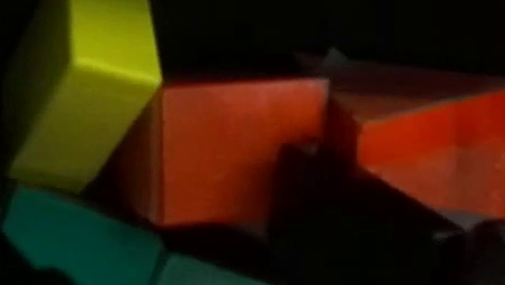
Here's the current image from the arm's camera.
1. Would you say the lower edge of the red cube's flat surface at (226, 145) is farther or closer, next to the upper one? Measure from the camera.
Farther.
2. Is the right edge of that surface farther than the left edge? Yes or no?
Yes.
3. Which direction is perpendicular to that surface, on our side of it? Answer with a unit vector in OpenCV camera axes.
x=0.40, y=0.22, z=-0.89
